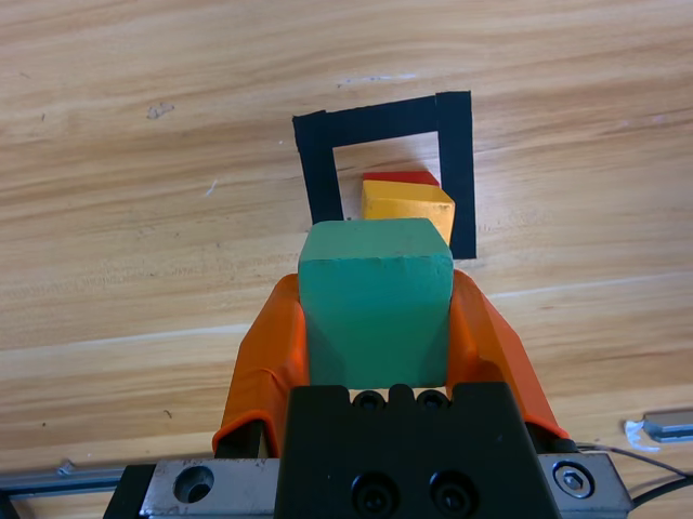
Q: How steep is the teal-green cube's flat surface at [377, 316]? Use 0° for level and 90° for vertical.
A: 2 deg.
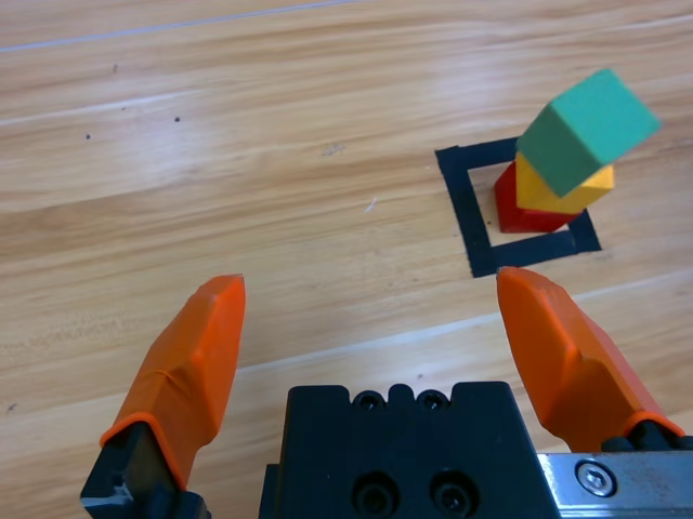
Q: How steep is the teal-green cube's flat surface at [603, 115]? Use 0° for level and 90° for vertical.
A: 5 deg.
